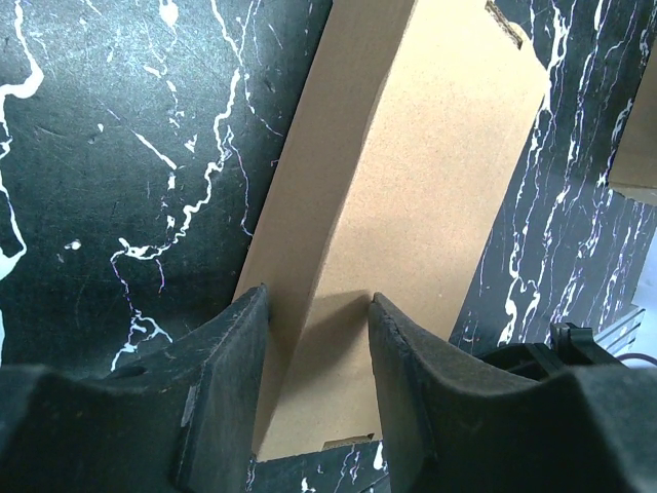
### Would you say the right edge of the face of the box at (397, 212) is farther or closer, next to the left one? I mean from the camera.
farther

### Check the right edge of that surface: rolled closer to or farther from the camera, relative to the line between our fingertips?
farther from the camera

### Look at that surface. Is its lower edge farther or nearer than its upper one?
farther

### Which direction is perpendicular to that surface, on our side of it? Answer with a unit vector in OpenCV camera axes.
x=0.59, y=0.29, z=-0.75

